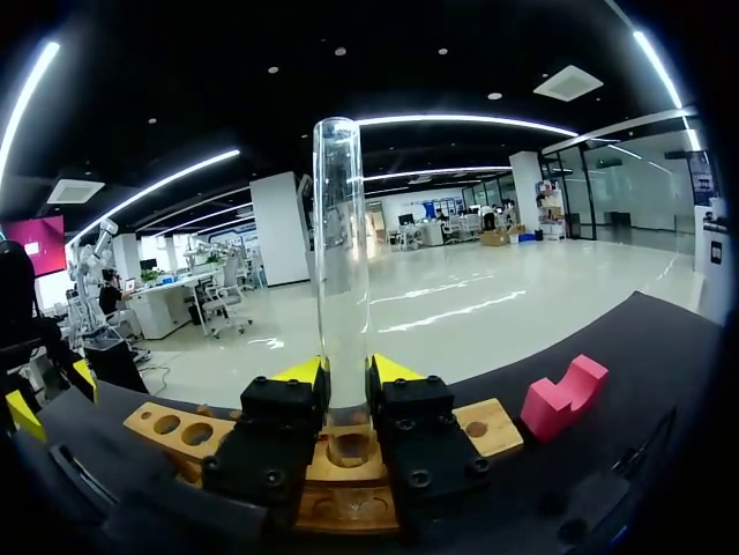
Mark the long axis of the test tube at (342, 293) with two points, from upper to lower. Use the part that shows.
(337, 118) and (351, 466)

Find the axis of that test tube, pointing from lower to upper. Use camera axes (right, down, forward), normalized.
(-0.04, -1.00, -0.01)

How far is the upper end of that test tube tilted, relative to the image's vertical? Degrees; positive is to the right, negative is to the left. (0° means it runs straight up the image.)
-2

